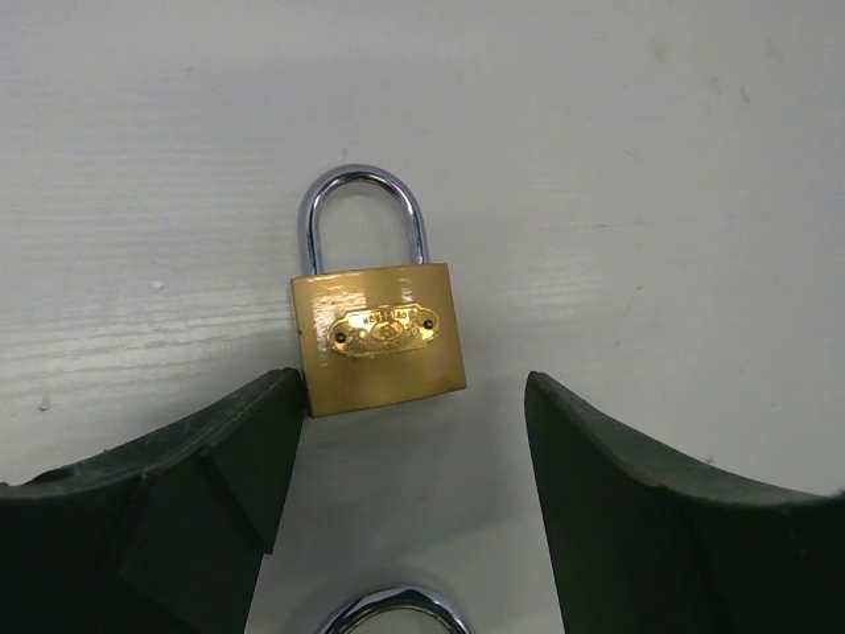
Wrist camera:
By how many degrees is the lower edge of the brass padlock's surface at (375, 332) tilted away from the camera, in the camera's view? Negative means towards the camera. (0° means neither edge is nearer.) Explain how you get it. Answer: Normal (right, down, forward): (0.32, -0.09, -0.94)
Result: -4
